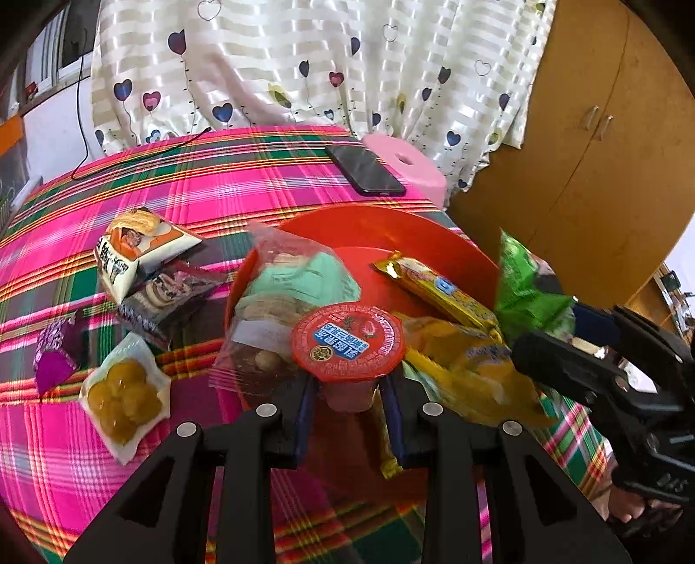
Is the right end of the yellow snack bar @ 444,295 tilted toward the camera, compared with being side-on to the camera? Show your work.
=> Ends: right 506,336; left 380,255
Axis, left to right (right, down, forward): (0.71, 0.50, -0.49)
Result: Yes
